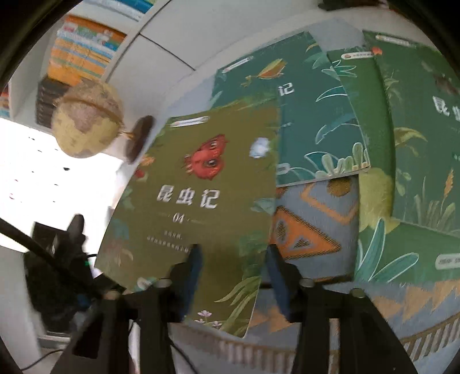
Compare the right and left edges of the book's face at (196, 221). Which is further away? Left
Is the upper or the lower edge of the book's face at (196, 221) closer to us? Lower
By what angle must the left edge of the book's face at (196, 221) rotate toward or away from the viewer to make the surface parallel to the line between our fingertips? Turn it toward the viewer by 16°
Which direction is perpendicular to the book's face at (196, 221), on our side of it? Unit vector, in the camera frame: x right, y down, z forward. x=-0.28, y=-0.47, z=-0.83
